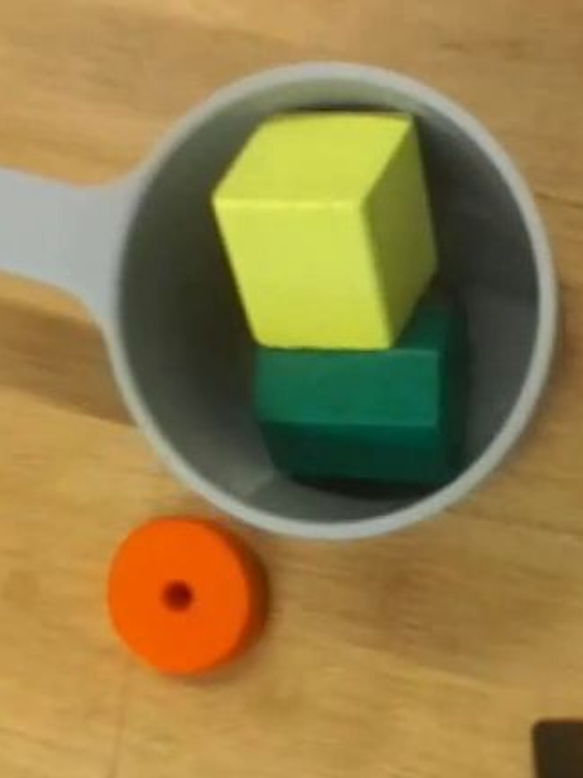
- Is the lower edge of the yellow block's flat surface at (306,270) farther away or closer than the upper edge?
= Farther away.
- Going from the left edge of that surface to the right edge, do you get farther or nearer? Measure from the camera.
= Nearer.
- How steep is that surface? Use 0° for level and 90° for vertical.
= 48°.
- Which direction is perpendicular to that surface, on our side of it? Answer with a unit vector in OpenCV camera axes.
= (-0.22, 0.70, -0.68)
